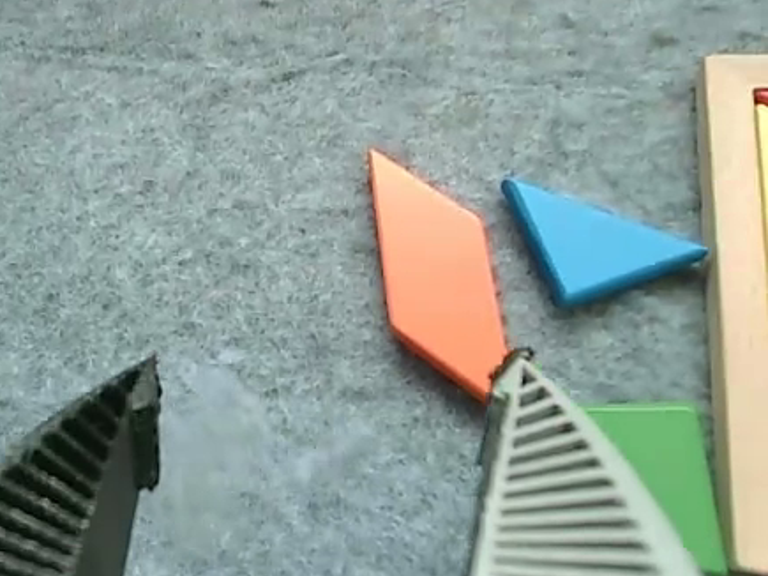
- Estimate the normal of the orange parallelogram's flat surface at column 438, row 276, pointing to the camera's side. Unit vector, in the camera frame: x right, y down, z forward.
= x=0.01, y=-0.32, z=-0.95
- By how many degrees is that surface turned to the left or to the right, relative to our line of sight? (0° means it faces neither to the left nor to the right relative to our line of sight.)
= 4° to the right
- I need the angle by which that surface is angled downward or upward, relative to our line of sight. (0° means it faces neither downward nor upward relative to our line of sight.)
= 20° upward
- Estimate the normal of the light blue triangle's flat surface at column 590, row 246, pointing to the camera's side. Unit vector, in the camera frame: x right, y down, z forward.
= x=-0.01, y=-0.32, z=-0.95
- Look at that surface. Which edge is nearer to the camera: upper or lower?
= The lower edge
